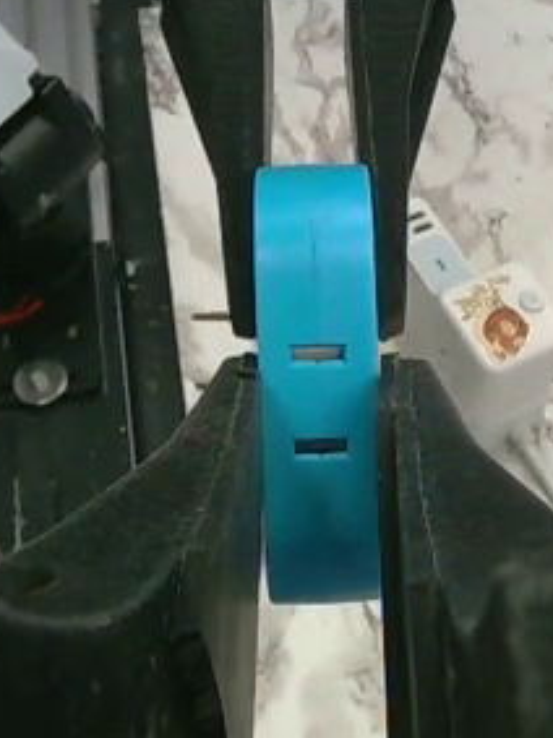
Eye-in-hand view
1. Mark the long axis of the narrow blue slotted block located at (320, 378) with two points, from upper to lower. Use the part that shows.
(311, 166) and (330, 601)
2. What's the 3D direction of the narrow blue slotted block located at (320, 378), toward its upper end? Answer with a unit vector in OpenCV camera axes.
[-0.05, -1.00, -0.08]
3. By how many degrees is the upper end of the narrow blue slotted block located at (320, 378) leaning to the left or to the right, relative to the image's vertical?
3 deg left
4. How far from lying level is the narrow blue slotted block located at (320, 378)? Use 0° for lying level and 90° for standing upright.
34 deg
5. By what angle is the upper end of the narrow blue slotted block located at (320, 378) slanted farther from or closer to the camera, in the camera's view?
5 deg closer
